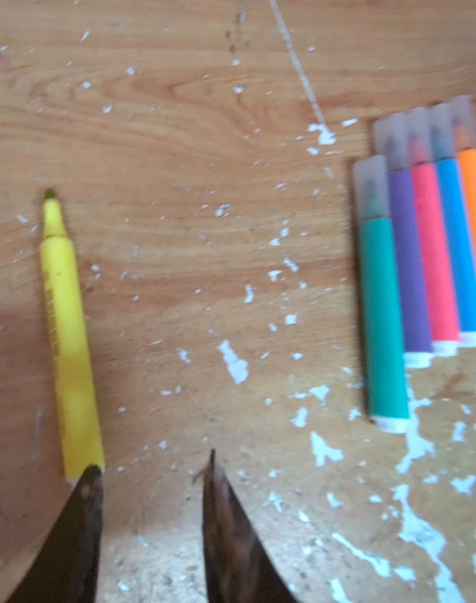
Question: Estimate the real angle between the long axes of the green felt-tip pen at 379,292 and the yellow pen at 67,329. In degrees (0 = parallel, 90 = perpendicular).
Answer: 17°

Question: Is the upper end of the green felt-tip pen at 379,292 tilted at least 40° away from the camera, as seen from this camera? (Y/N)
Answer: N

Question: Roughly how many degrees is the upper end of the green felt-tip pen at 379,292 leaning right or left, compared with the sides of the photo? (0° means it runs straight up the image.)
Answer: Left by 4°

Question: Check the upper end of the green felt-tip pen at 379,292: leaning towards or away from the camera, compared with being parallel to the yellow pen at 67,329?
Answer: Away from the camera

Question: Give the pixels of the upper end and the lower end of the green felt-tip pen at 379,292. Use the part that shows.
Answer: 369,157 and 389,432

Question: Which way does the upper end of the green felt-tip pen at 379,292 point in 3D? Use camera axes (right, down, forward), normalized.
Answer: [0.04, -0.97, 0.25]

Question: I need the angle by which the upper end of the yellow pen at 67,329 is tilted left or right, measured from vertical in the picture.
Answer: Left by 8°

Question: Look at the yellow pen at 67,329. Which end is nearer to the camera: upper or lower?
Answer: The lower end

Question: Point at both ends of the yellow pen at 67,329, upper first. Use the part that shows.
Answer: 48,188 and 87,477

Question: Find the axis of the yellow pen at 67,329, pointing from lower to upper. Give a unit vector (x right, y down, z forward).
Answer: [-0.24, -0.96, 0.13]

